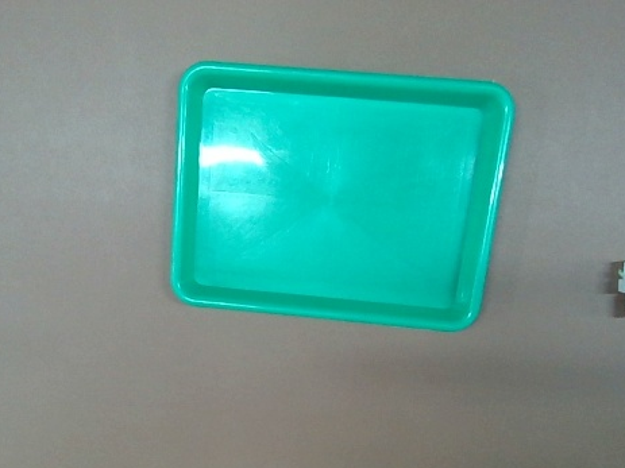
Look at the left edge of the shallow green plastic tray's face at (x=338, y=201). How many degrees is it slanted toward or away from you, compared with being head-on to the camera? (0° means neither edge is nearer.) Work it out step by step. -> Normal (right, down, forward): [-0.01, 0.05, -1.00]
Result: toward by 2 deg
